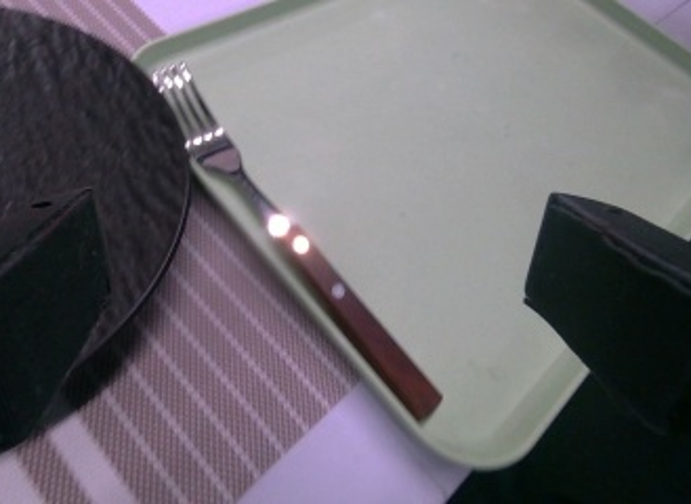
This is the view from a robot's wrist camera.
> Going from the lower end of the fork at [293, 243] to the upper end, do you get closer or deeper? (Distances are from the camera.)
deeper
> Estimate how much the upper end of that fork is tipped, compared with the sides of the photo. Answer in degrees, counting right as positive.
-39
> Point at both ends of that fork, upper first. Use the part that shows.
[153, 73] and [432, 413]
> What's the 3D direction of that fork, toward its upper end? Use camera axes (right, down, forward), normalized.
(-0.64, -0.75, 0.19)
